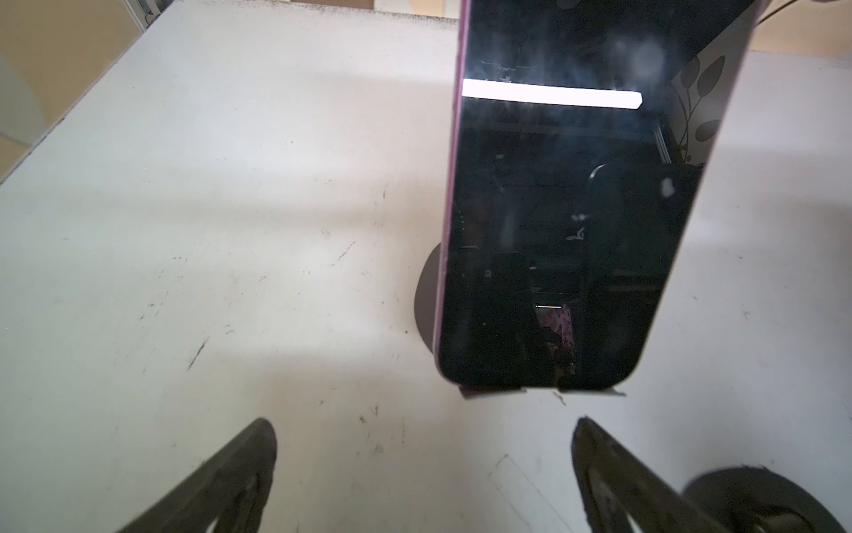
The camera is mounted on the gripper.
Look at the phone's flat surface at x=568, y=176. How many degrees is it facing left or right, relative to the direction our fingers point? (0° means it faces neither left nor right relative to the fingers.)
right by 2 degrees

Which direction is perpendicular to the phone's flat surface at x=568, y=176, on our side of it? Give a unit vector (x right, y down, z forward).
[0.04, 0.34, -0.94]

